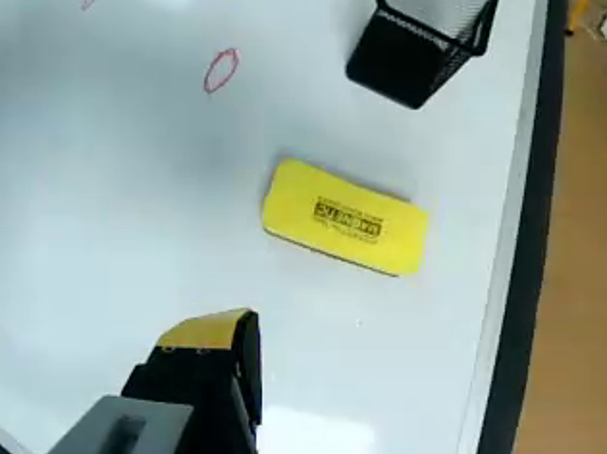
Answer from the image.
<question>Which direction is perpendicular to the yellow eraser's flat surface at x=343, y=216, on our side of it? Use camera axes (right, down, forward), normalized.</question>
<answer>x=0.10, y=-0.15, z=-0.98</answer>
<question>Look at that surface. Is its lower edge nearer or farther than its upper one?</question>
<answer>nearer</answer>
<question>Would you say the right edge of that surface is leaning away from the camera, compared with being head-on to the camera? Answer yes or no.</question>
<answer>yes</answer>
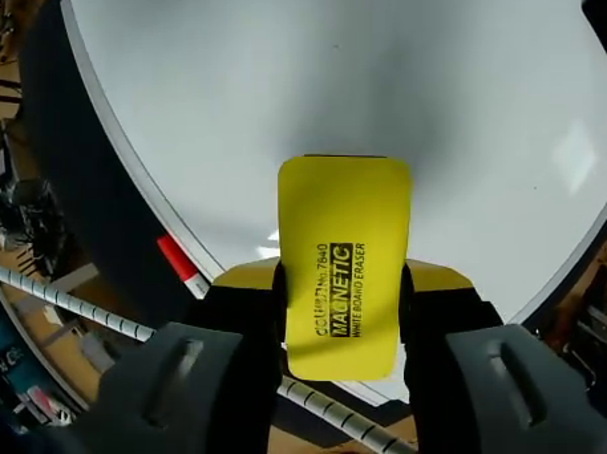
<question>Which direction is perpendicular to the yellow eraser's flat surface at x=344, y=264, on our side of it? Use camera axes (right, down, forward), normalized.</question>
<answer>x=-0.11, y=0.22, z=-0.97</answer>
